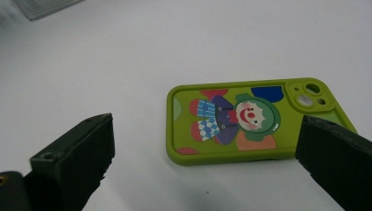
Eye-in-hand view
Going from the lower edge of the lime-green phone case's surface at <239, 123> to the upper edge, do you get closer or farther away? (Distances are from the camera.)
Farther away.
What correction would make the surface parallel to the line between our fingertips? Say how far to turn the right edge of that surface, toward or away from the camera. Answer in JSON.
{"turn": "away", "degrees": 4}
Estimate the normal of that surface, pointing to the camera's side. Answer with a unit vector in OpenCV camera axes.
[-0.05, -0.56, -0.82]
